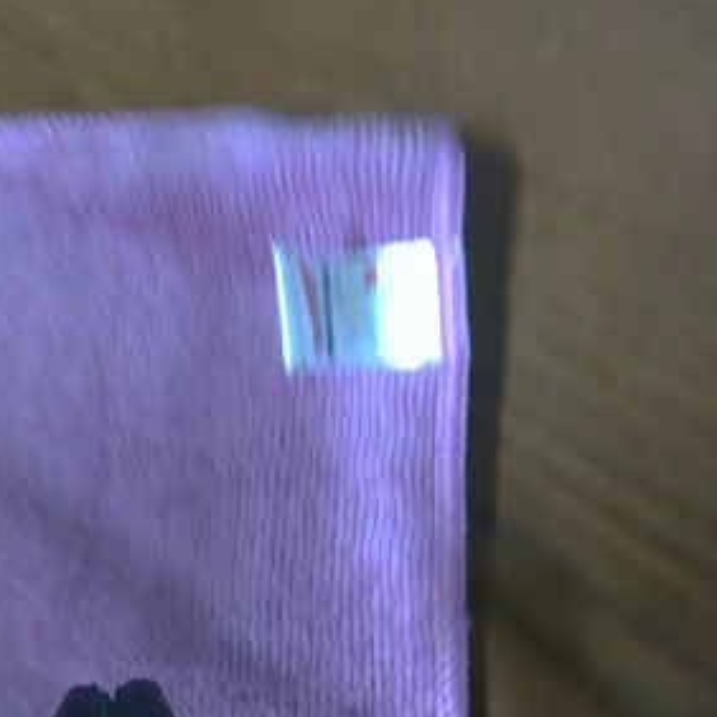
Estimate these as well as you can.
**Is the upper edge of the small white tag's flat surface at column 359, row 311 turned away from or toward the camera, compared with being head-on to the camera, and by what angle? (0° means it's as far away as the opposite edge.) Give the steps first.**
Normal (right, down, forward): [-0.12, -0.16, -0.98]
Result: Away by 12°.

